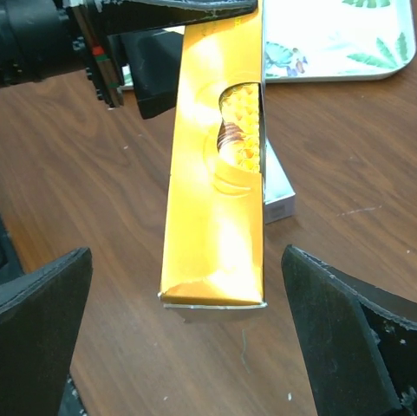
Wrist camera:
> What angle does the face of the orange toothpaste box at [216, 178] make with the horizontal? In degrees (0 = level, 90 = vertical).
9°
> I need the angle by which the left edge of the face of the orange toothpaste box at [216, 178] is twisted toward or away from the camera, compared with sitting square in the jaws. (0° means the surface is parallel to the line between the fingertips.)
away by 7°
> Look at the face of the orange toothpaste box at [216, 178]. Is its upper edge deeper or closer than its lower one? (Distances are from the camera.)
deeper
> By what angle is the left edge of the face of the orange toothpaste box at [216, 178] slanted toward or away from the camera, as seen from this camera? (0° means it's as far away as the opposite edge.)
away by 3°
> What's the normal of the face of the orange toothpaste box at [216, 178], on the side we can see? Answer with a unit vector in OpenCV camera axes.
x=-0.06, y=-0.37, z=-0.93
